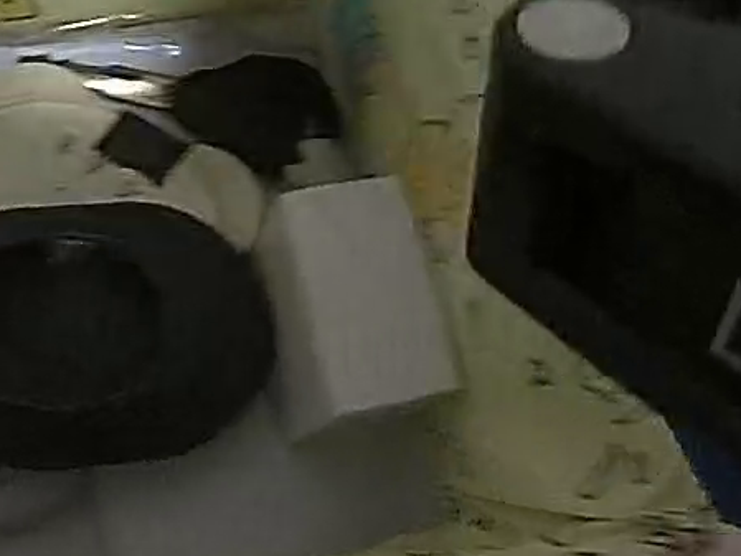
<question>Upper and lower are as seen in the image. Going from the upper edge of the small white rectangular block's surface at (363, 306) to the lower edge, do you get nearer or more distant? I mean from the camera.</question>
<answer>nearer</answer>
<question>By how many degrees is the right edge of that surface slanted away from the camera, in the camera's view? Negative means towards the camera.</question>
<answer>12</answer>
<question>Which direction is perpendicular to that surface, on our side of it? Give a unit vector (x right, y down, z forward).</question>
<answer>x=0.21, y=-0.27, z=-0.94</answer>
